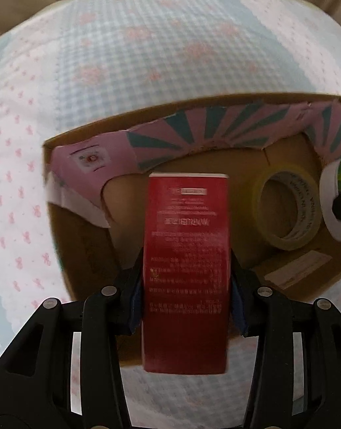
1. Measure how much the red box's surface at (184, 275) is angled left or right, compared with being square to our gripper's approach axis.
right by 3°
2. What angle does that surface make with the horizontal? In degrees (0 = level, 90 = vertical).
4°
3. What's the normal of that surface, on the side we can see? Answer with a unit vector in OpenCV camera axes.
x=-0.02, y=-0.14, z=-0.99
